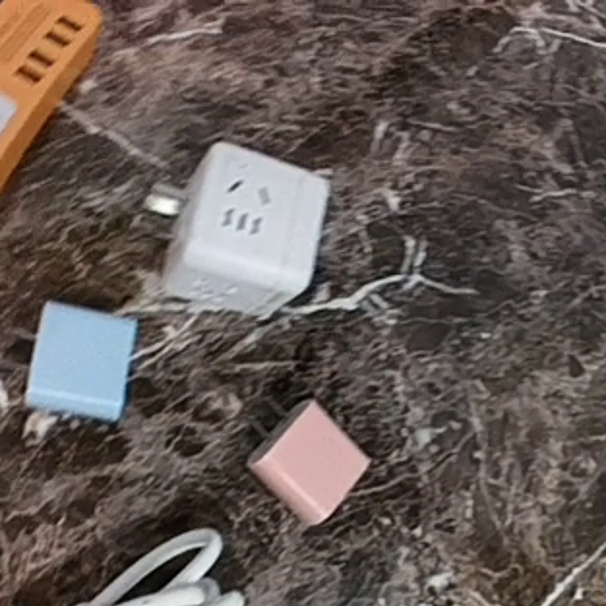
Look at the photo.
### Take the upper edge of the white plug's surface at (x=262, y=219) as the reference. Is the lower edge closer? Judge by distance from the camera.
Yep.

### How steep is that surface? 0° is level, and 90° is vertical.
1 degree.

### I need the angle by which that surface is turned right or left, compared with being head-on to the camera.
21 degrees right.

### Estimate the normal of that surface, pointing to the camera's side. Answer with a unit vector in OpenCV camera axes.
x=0.39, y=-0.23, z=-0.89

